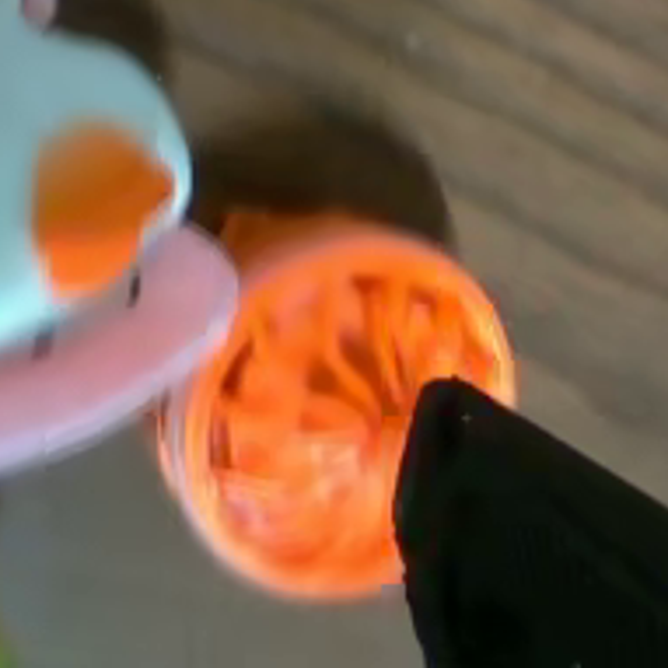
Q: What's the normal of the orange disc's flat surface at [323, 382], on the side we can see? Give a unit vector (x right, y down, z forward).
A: x=0.42, y=0.27, z=-0.87
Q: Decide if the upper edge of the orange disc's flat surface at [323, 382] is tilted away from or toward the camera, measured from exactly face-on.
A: Toward
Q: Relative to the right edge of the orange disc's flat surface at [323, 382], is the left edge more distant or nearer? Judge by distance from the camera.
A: Nearer
